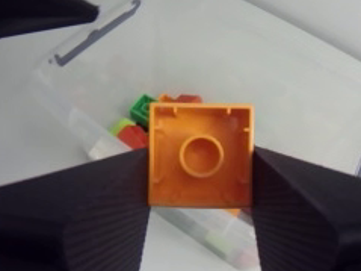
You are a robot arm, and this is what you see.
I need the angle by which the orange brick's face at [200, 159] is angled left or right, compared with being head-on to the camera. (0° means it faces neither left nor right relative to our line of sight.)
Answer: 0°
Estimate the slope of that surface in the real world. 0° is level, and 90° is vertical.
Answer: 31°
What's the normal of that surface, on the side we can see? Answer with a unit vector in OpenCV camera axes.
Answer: [-0.05, -0.03, -1.00]
